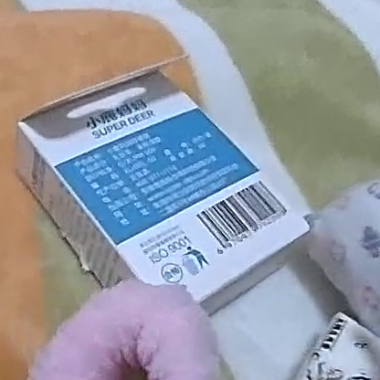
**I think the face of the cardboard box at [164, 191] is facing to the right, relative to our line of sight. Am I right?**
Yes

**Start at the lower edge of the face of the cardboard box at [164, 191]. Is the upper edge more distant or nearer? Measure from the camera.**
More distant

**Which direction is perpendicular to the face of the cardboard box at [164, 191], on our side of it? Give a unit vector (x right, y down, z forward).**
x=0.28, y=-0.61, z=-0.74

